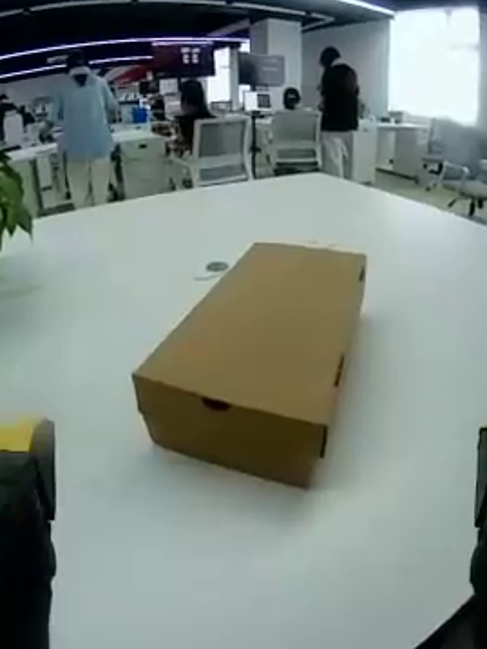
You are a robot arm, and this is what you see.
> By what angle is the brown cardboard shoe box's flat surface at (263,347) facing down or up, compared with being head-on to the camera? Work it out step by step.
Normal (right, down, forward): x=-0.04, y=-0.83, z=-0.56
Result: Up by 52°
